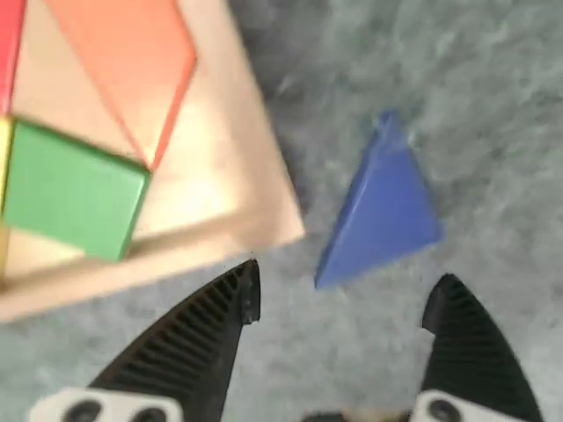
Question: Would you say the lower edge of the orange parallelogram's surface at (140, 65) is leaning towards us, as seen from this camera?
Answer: No.

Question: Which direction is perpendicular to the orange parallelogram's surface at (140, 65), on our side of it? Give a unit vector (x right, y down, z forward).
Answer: (0.05, 0.60, -0.80)

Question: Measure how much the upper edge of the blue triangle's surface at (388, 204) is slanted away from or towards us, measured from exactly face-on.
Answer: Towards us by 32°.

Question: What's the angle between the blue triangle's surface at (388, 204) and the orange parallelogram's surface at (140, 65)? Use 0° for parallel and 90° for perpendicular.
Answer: 5°.

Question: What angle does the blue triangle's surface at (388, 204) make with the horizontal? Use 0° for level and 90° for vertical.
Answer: 4°.

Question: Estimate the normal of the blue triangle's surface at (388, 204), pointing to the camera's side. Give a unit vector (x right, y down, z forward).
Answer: (0.05, 0.53, -0.85)

